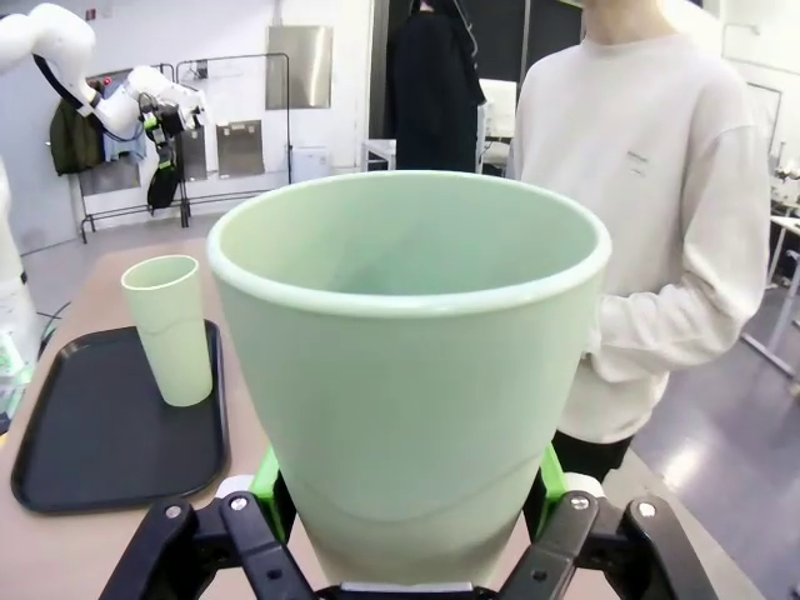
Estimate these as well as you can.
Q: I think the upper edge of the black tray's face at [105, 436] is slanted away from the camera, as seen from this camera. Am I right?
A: yes
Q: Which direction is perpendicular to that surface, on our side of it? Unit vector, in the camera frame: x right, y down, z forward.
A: x=0.03, y=-0.89, z=-0.46
